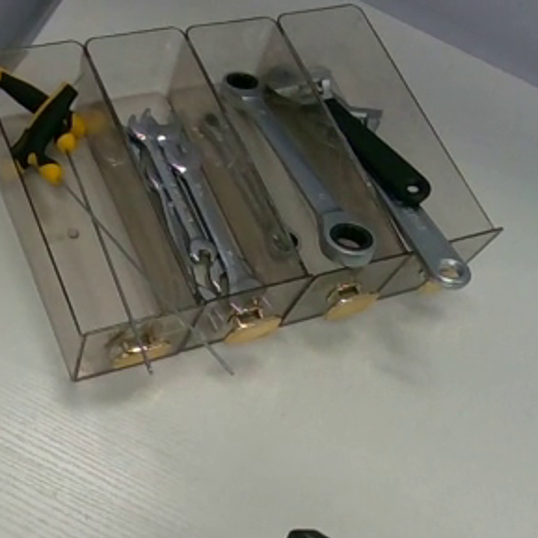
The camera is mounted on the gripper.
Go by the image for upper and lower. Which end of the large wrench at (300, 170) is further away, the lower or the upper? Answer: Upper.
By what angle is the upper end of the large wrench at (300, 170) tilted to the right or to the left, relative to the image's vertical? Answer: Left by 34 degrees.
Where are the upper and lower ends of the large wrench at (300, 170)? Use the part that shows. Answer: (232, 70) and (364, 265)
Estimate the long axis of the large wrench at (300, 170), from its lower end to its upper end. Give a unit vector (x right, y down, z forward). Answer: x=-0.35, y=-0.62, z=0.70
